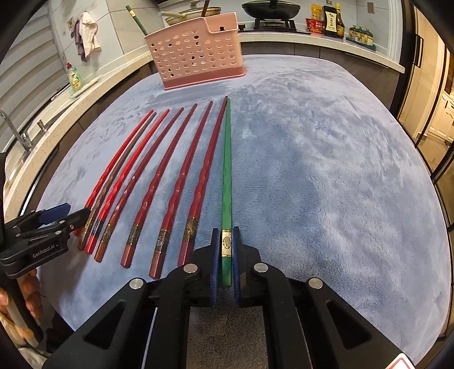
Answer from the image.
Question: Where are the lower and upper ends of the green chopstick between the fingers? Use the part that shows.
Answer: (225, 287) and (228, 98)

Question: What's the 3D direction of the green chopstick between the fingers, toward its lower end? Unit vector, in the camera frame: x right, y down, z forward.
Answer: (-0.01, 0.78, -0.62)

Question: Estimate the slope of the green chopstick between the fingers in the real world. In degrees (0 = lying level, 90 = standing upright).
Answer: 2 degrees.

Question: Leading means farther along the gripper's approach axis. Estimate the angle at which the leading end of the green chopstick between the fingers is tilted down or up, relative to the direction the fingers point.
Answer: Up by 39 degrees.

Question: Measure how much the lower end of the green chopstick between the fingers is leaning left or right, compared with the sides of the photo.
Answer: Left by 1 degree.

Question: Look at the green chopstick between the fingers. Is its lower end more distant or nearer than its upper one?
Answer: Nearer.

